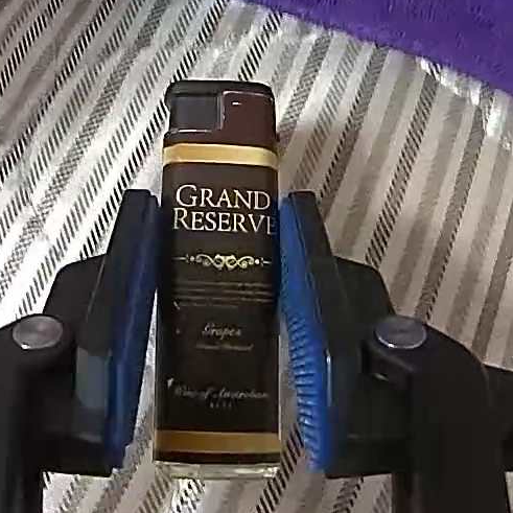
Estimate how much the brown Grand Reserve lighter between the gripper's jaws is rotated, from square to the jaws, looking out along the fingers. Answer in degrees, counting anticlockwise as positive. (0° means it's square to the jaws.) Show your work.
Ends: upper (220, 81); lower (216, 477)
Axis, lower to upper (right, down, forward): x=-0.01, y=-0.98, z=0.19
Fingers: x=-0.06, y=-0.55, z=0.83
Result: -1
